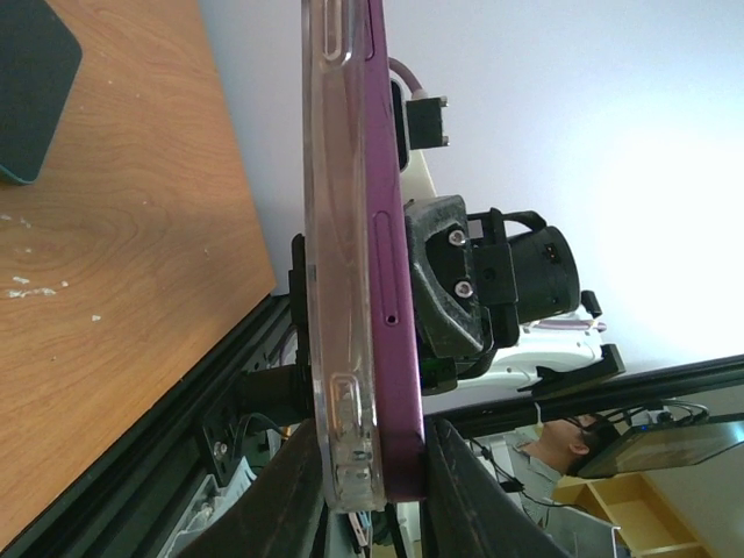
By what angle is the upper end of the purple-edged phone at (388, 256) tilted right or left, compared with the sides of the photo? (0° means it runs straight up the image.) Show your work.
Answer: Ends: upper (370, 0); lower (404, 501)
Result: 4 degrees left
